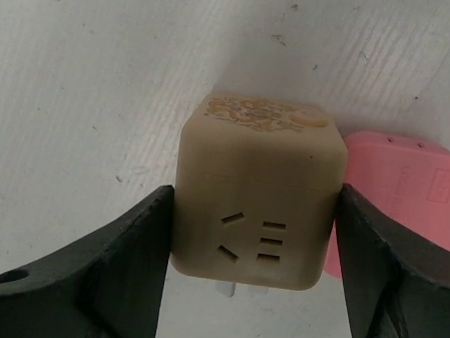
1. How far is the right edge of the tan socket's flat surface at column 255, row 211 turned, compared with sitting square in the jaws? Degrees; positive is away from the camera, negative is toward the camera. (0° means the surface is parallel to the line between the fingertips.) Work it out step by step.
Normal (right, down, forward): [-0.11, 0.41, -0.90]
Line between the fingertips: [0.99, 0.01, -0.12]
Result: 0
